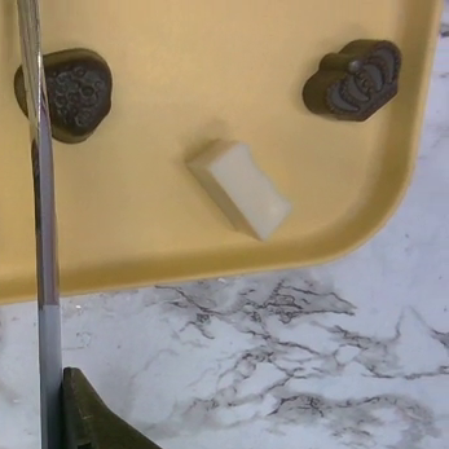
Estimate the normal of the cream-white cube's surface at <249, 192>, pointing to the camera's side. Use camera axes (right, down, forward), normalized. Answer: (0.38, 0.16, -0.91)
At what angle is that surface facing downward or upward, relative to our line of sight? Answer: 7 deg downward.
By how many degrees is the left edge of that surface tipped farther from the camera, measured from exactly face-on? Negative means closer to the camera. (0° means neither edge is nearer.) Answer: -25
